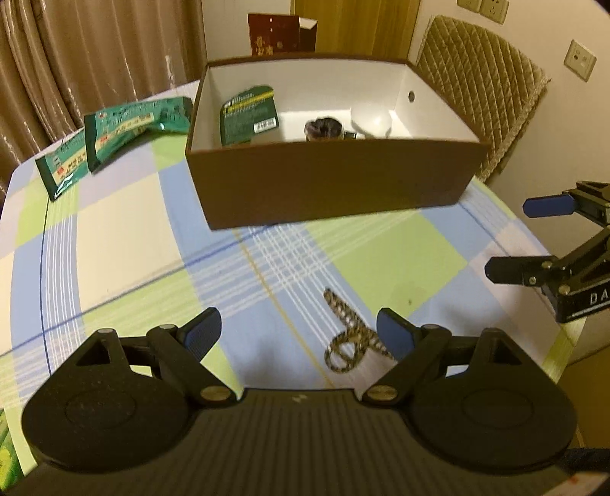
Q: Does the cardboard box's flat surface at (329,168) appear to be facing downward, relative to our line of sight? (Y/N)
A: Y
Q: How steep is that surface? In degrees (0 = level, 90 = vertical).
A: 89 degrees
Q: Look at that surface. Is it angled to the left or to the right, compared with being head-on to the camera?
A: to the right
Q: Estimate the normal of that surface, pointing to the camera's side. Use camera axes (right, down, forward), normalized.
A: x=0.18, y=0.85, z=-0.50
